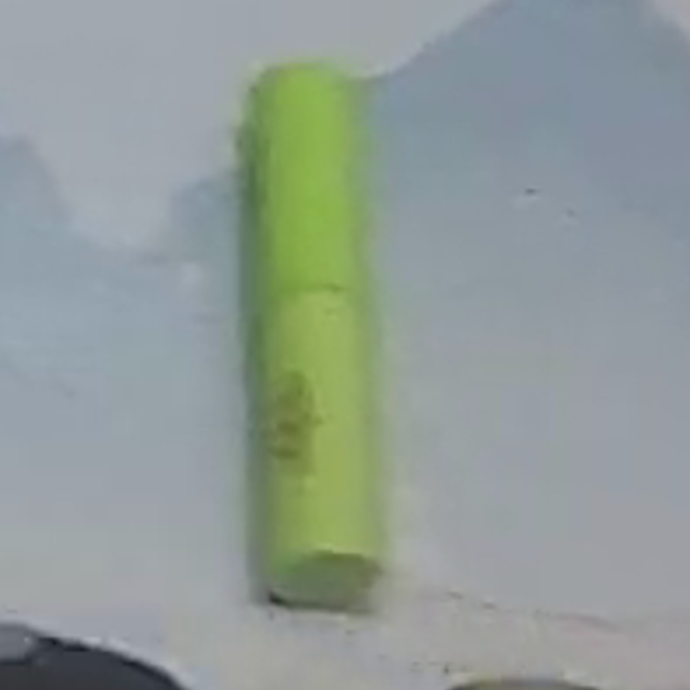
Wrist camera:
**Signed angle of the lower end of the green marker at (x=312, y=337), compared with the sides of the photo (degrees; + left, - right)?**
-2

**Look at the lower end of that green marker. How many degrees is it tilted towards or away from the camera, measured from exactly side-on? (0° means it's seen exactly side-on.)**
32° towards

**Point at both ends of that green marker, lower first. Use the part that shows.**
(x=320, y=610) and (x=297, y=64)

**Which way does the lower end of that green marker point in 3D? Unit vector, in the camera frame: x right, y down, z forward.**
(0.05, 0.85, -0.52)

